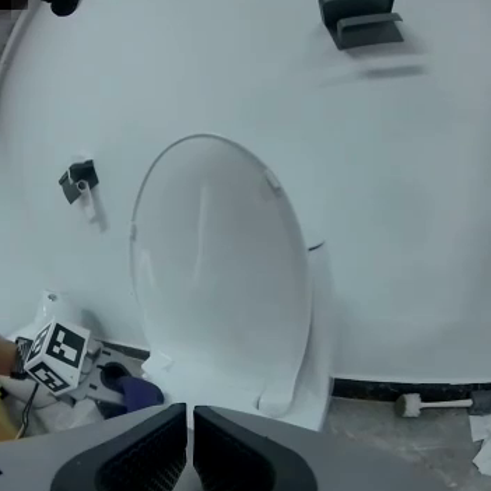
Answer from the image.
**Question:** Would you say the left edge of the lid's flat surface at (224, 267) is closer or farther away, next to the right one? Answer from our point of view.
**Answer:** farther away

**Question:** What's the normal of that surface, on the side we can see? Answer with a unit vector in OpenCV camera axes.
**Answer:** (-0.40, 0.03, -0.92)

